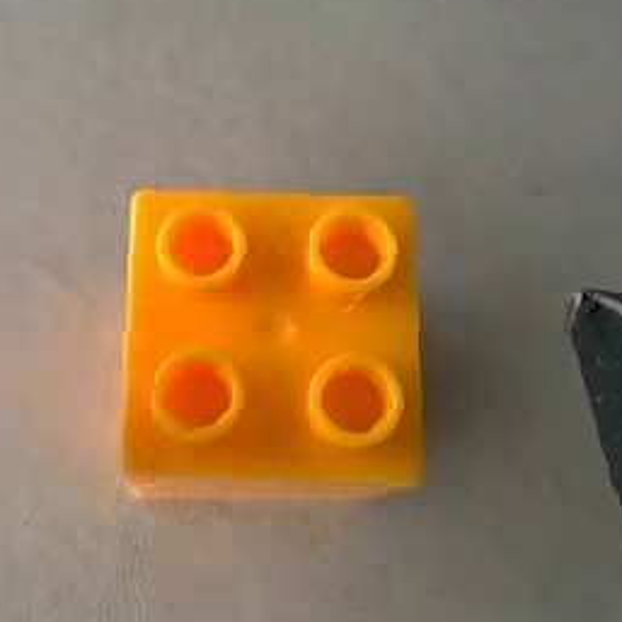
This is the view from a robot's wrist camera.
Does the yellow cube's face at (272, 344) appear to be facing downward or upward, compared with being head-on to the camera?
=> up
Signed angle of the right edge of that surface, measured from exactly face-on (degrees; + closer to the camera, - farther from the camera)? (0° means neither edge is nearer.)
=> -6
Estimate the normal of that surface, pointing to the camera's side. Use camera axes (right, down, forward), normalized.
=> [0.14, -0.27, -0.95]
